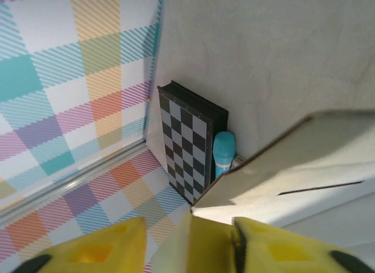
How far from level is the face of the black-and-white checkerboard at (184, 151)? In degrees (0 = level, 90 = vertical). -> 0 degrees
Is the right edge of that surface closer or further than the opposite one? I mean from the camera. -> closer
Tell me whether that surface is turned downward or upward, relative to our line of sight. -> down
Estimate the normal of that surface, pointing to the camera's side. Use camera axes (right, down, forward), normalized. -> x=-0.76, y=0.43, z=-0.49
